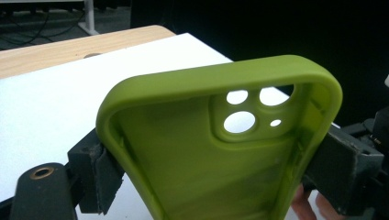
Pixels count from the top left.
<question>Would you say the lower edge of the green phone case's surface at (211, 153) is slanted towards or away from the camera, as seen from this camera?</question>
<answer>Away</answer>
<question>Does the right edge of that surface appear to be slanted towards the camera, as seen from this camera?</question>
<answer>No</answer>
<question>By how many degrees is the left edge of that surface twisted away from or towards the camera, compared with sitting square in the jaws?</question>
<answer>6 degrees towards</answer>
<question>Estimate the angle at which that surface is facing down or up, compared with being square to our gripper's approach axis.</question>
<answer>16 degrees down</answer>
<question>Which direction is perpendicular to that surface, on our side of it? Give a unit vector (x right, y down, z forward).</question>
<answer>x=0.11, y=0.55, z=-0.83</answer>
